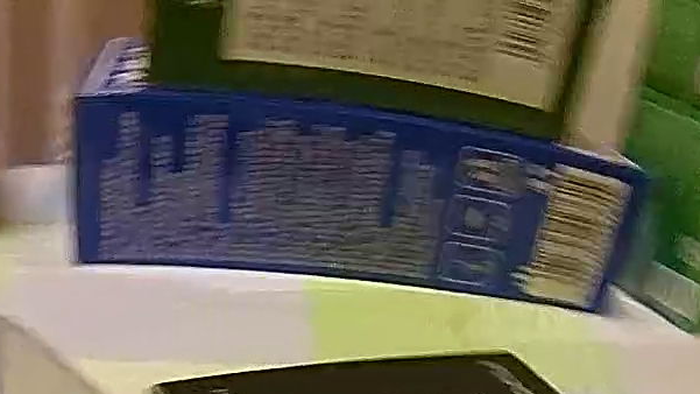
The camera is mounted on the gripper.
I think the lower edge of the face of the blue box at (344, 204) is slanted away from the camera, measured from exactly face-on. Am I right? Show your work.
Normal (right, down, forward): (0.17, 0.28, -0.94)
Result: Yep.
